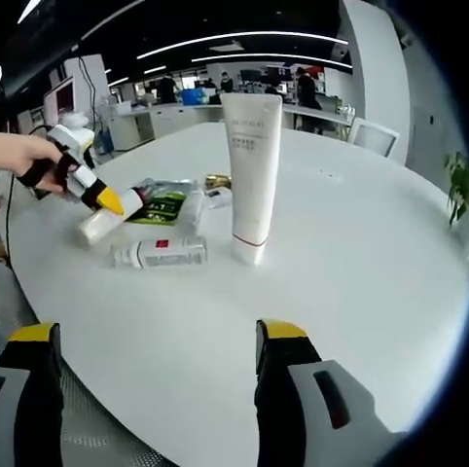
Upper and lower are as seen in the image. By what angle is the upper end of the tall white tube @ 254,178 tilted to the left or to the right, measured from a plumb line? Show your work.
Ends: upper 249,93; lower 247,263
Axis, lower to upper (right, down, forward): [0.03, -0.82, -0.57]
Up: [0.04, -0.77, -0.63]
Result: to the left by 1°
